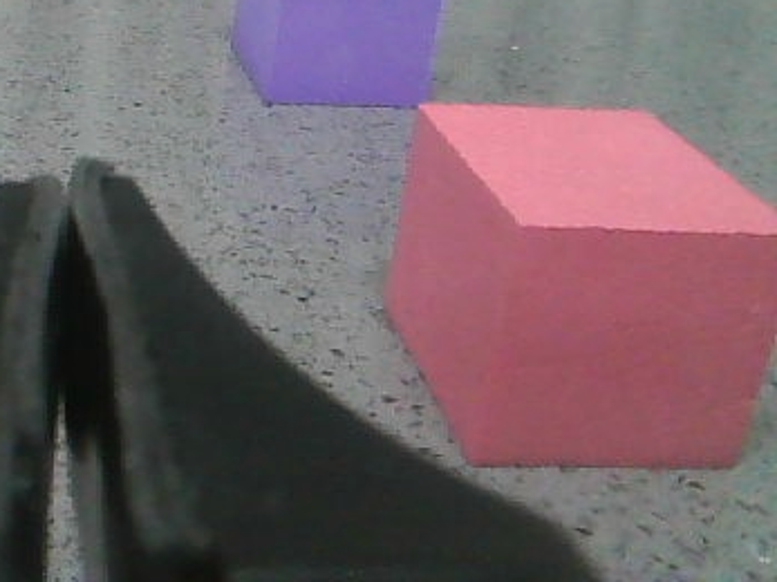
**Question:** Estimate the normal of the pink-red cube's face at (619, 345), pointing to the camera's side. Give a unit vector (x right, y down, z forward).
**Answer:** (0.26, 0.55, -0.79)

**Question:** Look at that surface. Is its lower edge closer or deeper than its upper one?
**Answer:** Deeper

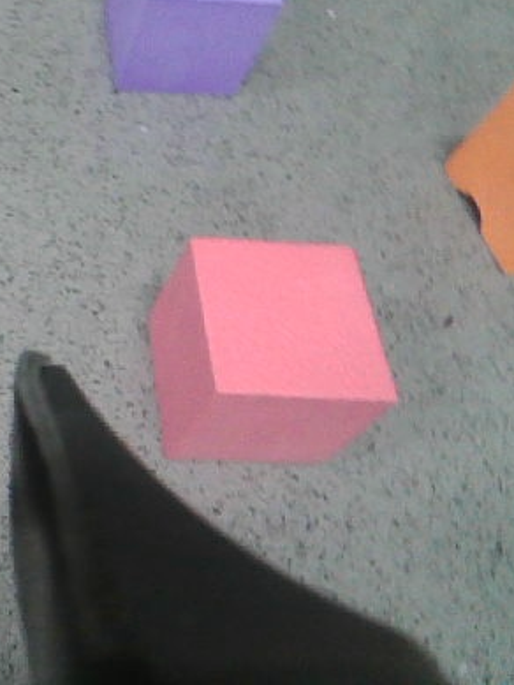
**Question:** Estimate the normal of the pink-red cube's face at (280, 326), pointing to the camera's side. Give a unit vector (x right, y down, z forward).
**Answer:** (0.34, -0.46, -0.82)

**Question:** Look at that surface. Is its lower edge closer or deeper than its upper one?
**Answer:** Closer

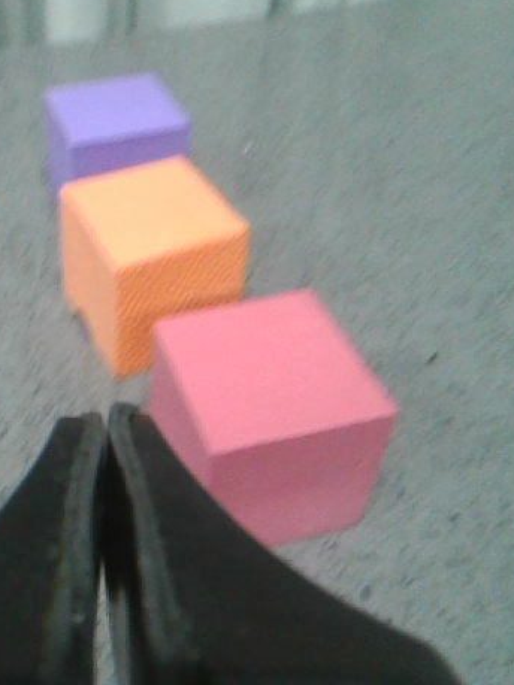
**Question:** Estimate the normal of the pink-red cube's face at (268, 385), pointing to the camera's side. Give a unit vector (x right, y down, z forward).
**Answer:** (0.10, -0.72, -0.69)

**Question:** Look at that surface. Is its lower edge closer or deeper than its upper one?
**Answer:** Closer

